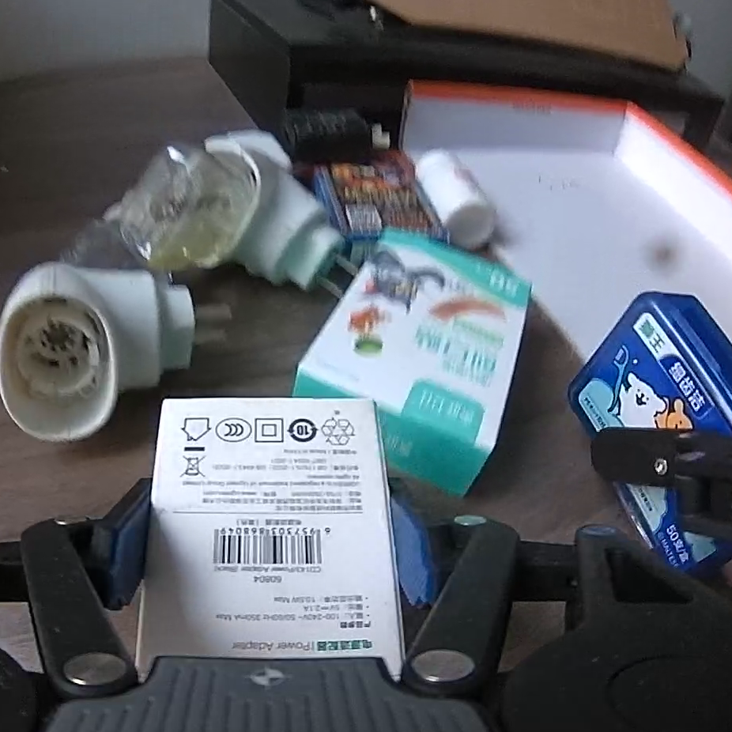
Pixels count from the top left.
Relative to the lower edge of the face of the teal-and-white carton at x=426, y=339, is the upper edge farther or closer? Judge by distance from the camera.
farther
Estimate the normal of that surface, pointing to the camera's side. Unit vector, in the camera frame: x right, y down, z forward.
[0.20, -0.67, -0.72]
